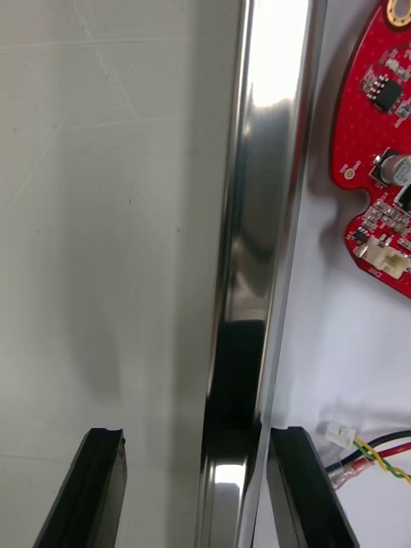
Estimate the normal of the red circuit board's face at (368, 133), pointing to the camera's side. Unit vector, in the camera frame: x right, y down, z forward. x=0.07, y=0.37, z=-0.93
